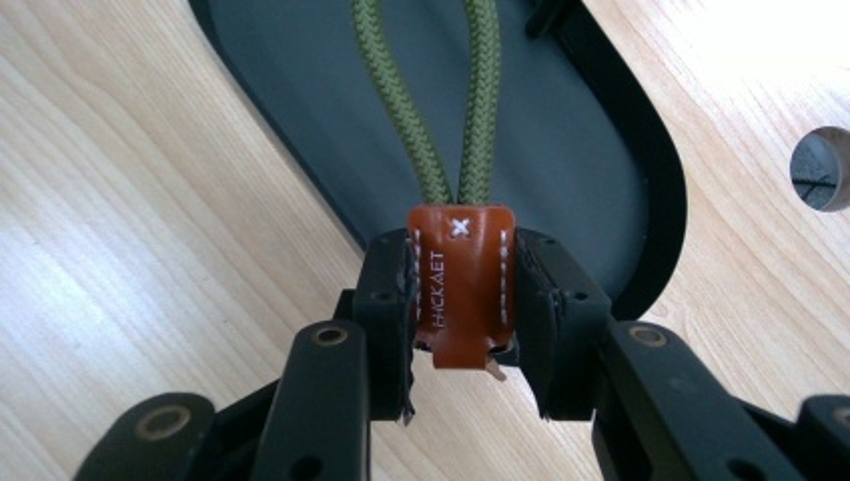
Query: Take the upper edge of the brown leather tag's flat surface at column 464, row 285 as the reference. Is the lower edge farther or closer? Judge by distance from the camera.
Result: farther
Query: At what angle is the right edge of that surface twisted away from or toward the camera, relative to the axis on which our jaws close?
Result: toward by 3°
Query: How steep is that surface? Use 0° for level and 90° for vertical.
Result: 9°
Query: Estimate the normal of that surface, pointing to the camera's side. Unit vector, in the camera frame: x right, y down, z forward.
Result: x=-0.05, y=0.12, z=-0.99
